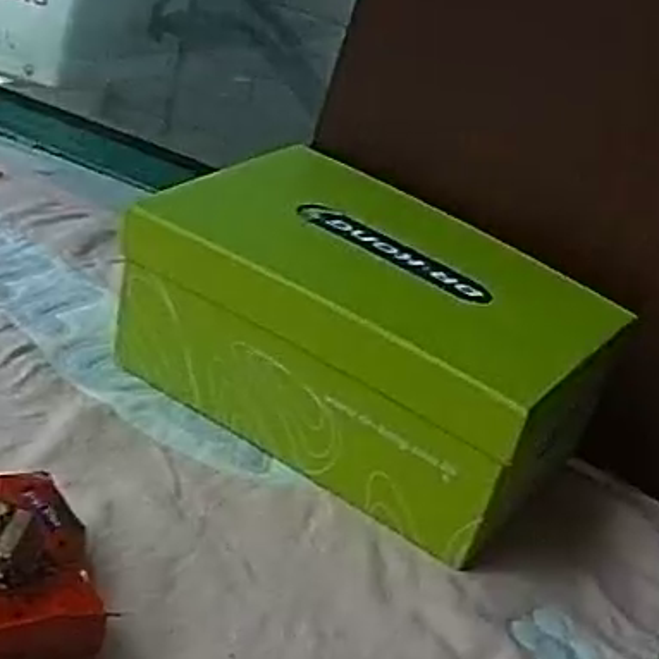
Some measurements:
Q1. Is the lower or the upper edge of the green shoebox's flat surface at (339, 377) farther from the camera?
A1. The lower edge

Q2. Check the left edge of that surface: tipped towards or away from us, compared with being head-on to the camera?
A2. Away from us

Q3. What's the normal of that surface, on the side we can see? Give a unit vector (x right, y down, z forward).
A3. x=-0.54, y=0.31, z=-0.78

